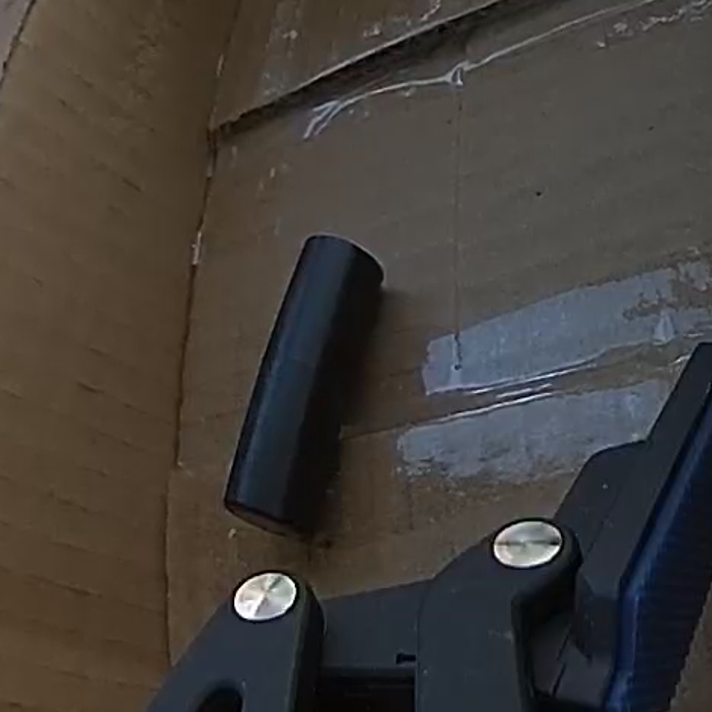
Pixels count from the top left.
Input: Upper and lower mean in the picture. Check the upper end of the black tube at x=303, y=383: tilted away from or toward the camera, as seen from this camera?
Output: Away from the camera
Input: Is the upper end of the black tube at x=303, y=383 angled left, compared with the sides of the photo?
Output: No
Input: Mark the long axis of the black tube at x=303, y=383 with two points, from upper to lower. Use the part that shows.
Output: x=347, y=240 and x=269, y=528
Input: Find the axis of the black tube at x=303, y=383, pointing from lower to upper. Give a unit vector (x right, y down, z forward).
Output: [0.30, -0.91, 0.27]
